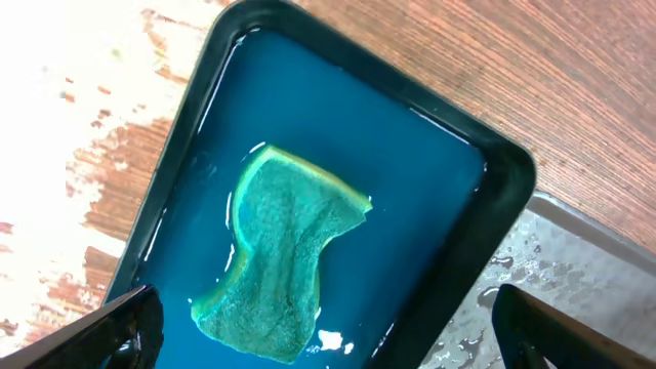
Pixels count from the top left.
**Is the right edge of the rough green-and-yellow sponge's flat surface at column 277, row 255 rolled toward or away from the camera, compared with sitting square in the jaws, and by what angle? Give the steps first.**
Normal (right, down, forward): [0.14, 0.29, -0.95]
Line between the fingertips: [1.00, 0.01, 0.00]
Result: 8° away

